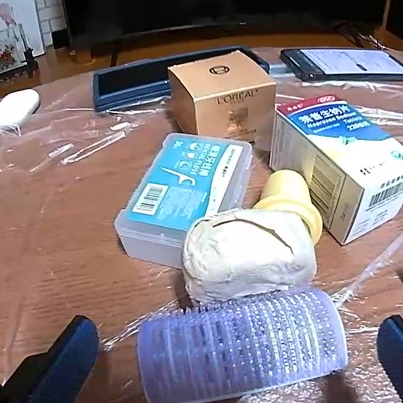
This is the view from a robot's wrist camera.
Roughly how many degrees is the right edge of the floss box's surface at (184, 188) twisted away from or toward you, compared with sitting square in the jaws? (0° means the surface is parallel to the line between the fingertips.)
Toward me by 1 degree.
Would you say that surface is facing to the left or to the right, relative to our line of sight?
To the left.
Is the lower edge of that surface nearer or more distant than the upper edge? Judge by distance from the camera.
Nearer.
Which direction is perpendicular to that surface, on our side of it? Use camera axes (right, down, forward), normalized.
[-0.08, -0.69, -0.72]
